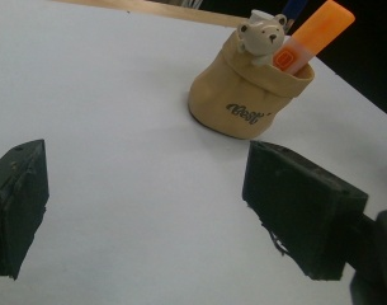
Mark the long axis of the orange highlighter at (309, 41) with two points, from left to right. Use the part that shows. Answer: (279, 69) and (344, 7)
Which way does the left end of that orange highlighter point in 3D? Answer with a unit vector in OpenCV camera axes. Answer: x=-0.64, y=0.63, z=0.45
